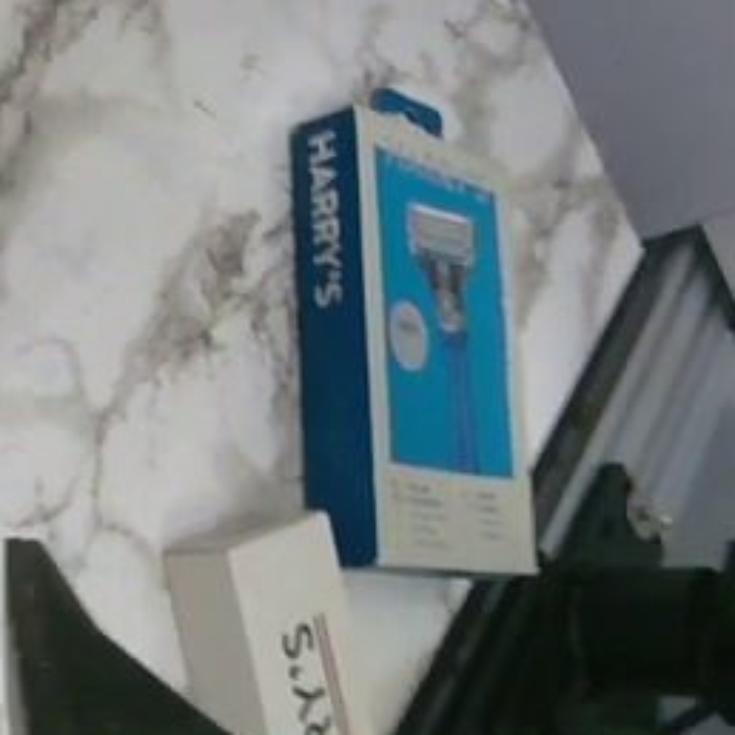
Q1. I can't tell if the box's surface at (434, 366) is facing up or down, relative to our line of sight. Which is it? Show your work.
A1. Normal (right, down, forward): x=0.80, y=-0.16, z=-0.57
Result: up

